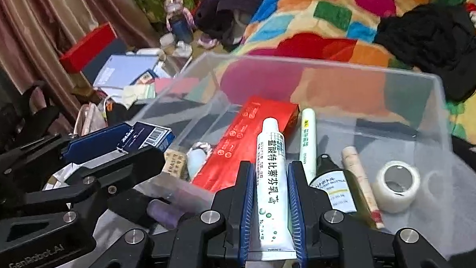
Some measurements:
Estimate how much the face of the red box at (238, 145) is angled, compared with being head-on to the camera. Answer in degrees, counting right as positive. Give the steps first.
Normal (right, down, forward): (-0.21, -0.65, -0.73)
Result: -16

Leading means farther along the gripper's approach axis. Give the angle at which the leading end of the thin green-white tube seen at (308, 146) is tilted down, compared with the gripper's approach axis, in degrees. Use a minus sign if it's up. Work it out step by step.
Ends: upper (308, 108); lower (309, 183)
Axis, lower to upper (right, down, forward): (0.19, -0.71, 0.68)
Fingers: (0.11, -0.35, 0.93)
Result: -25

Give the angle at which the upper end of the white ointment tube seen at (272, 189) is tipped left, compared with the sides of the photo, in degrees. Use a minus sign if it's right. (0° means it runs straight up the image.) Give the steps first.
Ends: upper (269, 117); lower (275, 259)
Result: 3

